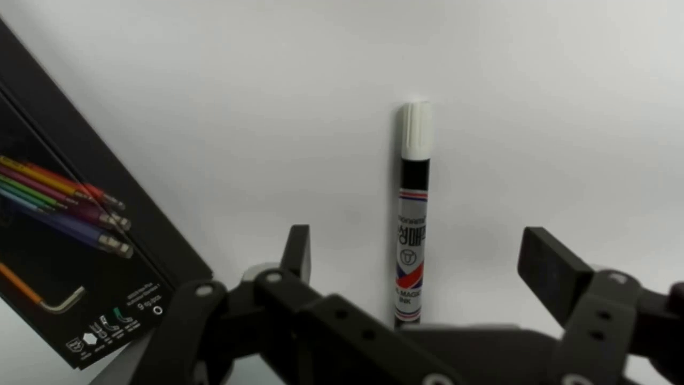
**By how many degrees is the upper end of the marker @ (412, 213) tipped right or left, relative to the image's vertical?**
right by 3°

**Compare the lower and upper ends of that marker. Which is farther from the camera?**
lower

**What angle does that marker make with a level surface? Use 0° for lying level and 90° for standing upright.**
2°

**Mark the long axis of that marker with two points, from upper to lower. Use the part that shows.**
(418, 101) and (407, 328)

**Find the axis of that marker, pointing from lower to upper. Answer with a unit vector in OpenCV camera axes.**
x=-0.01, y=-0.96, z=-0.30

